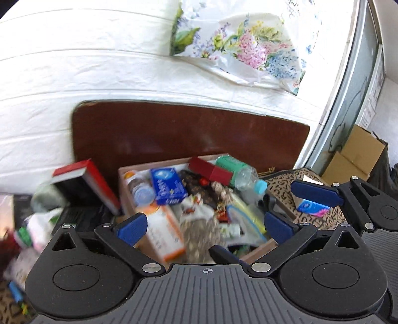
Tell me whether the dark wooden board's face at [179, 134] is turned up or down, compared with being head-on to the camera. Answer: Down.
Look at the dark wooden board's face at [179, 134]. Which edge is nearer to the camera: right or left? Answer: Left.
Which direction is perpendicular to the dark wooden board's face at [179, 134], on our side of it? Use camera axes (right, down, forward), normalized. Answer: x=0.49, y=0.51, z=-0.71
